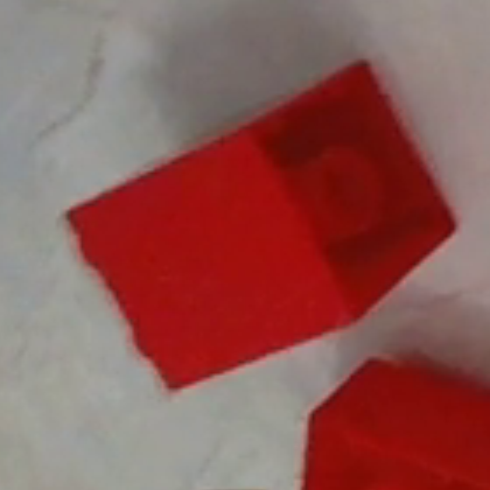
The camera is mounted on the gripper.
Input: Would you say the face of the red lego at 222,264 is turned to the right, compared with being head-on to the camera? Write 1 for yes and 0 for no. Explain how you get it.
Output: Normal (right, down, forward): [-0.55, 0.42, -0.72]
Result: 0
